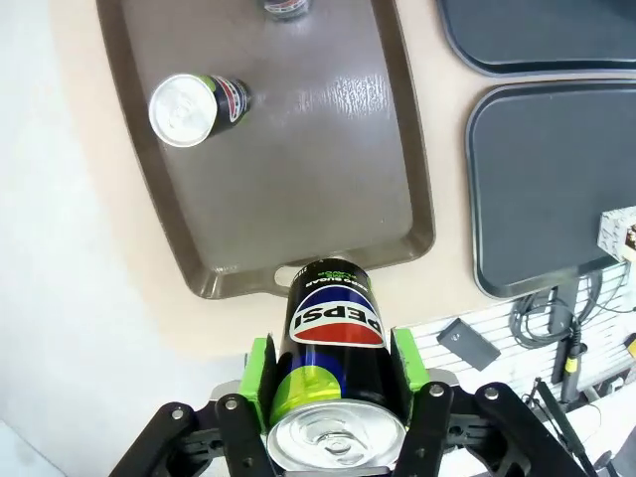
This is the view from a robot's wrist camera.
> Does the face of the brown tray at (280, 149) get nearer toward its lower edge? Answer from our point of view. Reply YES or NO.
NO
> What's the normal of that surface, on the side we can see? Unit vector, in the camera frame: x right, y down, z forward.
x=-0.01, y=0.42, z=-0.91
